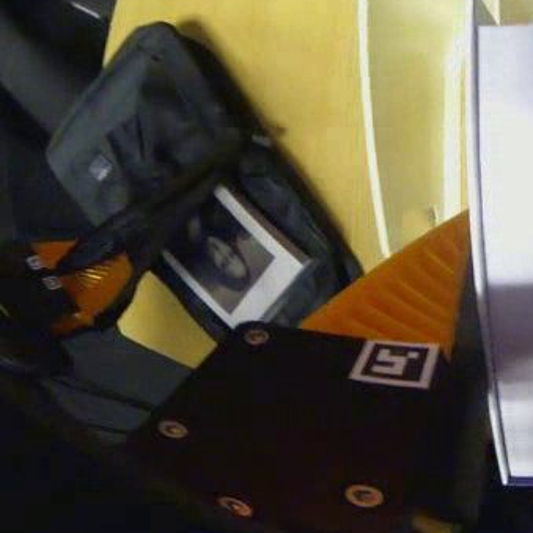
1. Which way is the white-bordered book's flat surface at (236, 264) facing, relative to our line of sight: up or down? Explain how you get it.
Normal (right, down, forward): [-0.61, 0.30, -0.74]
Result: Down
